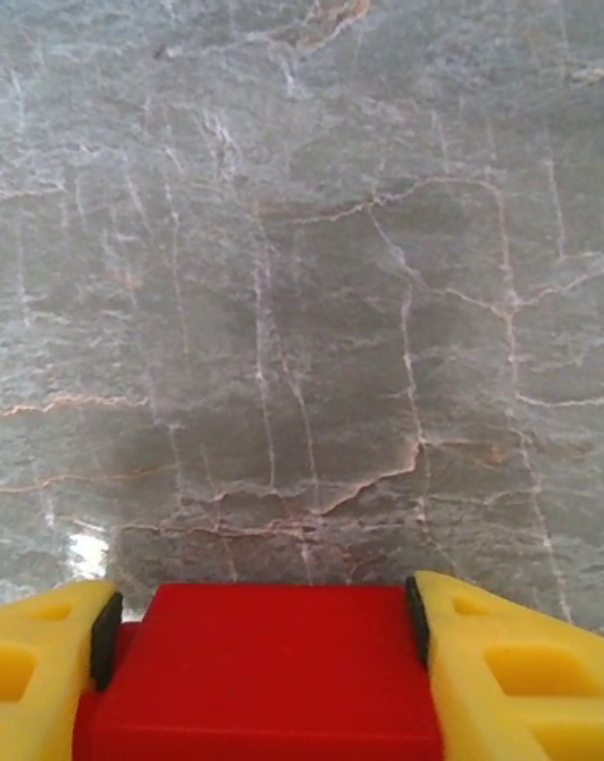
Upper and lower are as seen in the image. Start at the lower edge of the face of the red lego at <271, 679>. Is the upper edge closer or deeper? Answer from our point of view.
deeper
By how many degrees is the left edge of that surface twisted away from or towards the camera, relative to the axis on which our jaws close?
away by 2°
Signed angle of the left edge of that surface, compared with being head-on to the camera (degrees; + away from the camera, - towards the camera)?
3
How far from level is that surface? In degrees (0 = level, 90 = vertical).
87°
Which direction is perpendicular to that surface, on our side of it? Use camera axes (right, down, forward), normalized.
x=-0.03, y=-0.97, z=-0.24
